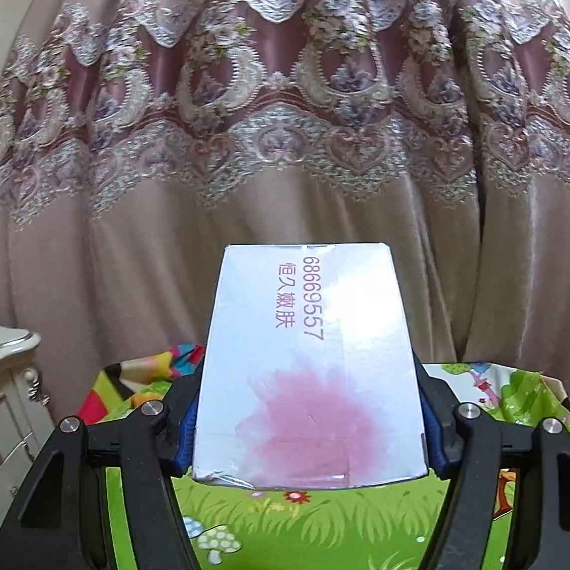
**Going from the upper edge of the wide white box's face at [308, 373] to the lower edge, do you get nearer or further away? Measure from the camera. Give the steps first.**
Normal (right, down, forward): x=-0.07, y=-0.60, z=-0.80
Result: nearer

